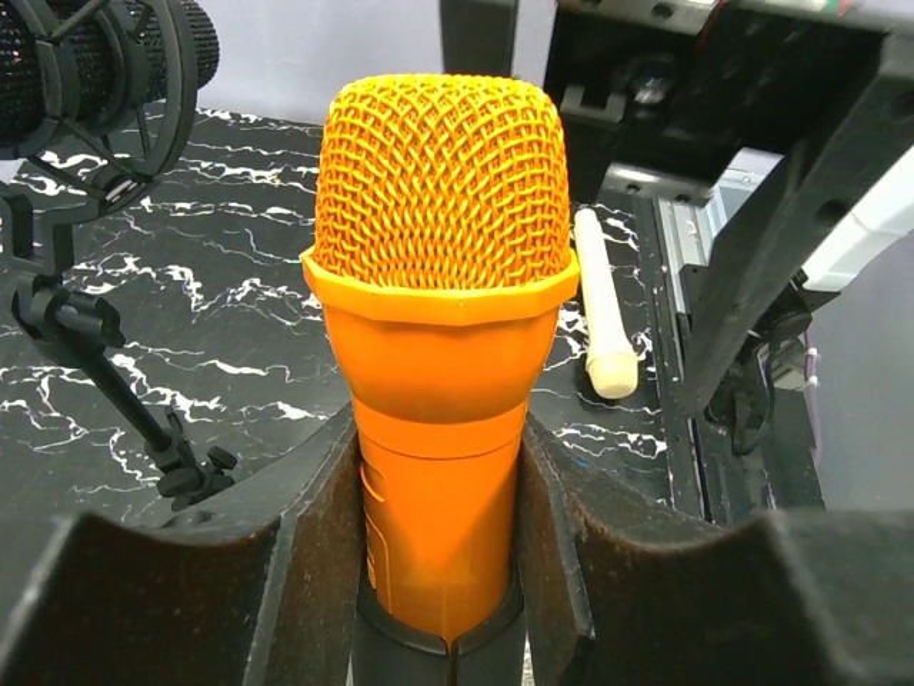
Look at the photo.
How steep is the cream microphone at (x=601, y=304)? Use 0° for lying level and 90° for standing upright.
7°.
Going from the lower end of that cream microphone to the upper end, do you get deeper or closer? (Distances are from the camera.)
Deeper.
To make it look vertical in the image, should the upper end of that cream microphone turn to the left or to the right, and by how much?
Turn it to the right by 10°.
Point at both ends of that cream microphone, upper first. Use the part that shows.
(x=584, y=209) and (x=618, y=398)
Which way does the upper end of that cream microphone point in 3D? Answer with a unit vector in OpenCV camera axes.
[0.02, -0.80, 0.61]
